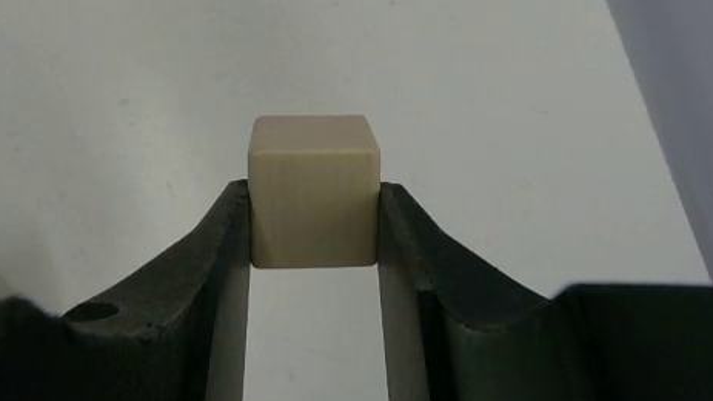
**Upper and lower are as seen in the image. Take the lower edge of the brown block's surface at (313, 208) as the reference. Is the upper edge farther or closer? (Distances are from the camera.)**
closer

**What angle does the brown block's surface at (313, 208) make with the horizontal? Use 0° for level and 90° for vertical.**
27°

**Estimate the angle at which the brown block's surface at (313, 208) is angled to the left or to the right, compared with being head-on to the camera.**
1° right

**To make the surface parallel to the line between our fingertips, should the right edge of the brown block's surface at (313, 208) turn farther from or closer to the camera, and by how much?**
turn it 2° closer to the camera

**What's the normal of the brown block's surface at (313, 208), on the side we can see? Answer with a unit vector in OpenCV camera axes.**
[0.09, 0.36, -0.93]

